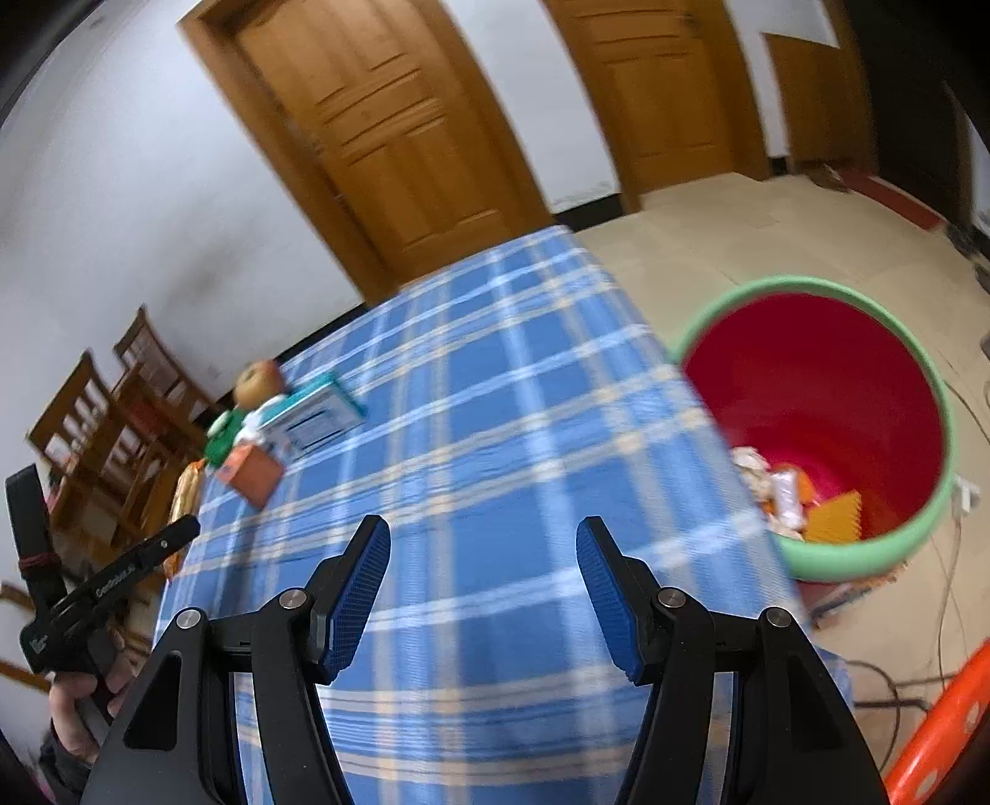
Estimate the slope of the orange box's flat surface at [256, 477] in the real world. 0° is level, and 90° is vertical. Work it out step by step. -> Normal (right, down, forward): [0.80, 0.06, -0.60]
Up: [-0.39, -0.65, -0.65]
Result: 88 degrees
